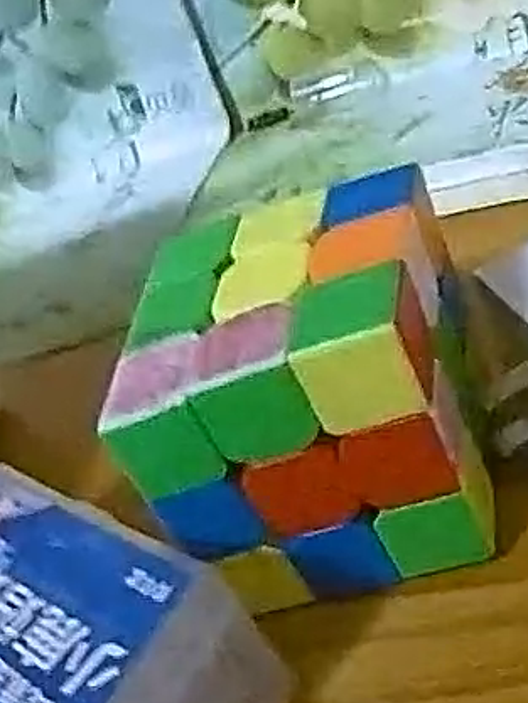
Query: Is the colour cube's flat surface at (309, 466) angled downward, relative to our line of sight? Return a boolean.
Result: True
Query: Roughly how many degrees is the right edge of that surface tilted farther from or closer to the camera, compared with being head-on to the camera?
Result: Closer to the camera by 6 deg.
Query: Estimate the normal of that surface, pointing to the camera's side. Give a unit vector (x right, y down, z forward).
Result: [-0.13, 0.60, -0.79]
